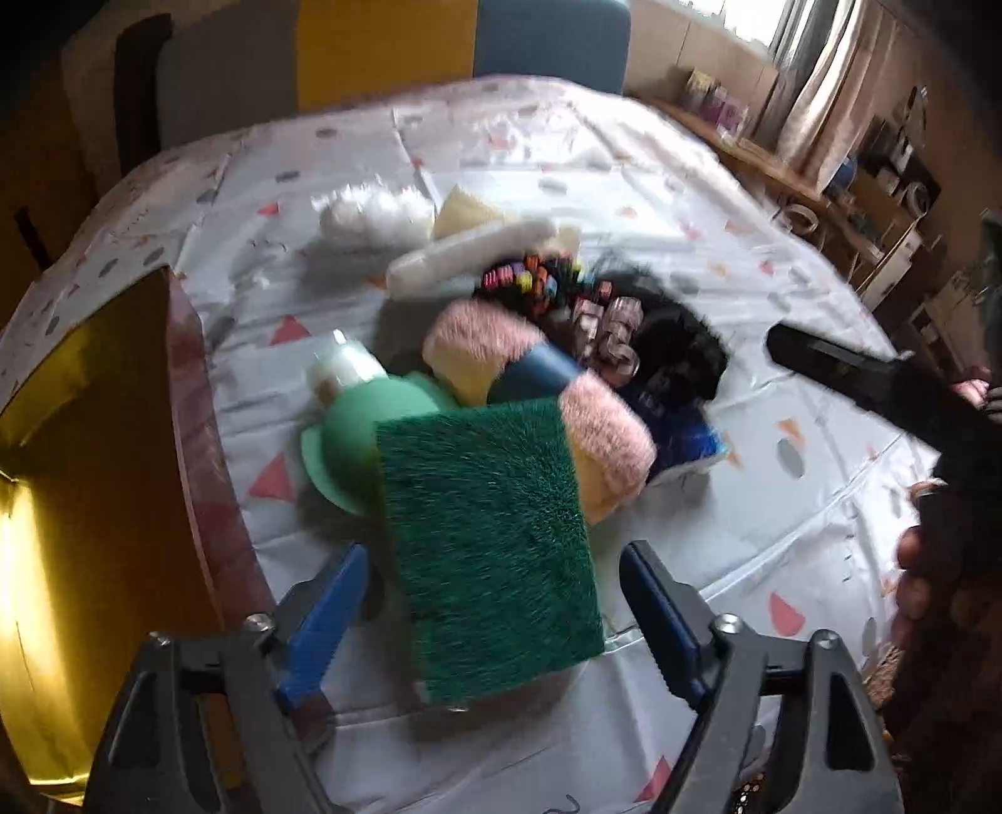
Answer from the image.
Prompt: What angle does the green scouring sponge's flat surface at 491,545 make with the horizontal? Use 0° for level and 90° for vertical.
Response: 14 deg

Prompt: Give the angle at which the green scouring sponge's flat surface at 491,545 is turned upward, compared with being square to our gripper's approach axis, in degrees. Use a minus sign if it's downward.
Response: 29

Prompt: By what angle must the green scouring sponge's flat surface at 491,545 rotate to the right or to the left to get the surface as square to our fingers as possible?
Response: Turn it left by 11 deg

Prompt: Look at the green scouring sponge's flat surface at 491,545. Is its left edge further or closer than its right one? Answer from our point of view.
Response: Closer

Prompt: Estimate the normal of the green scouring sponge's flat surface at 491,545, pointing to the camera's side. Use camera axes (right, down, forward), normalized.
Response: (0.20, -0.31, -0.93)

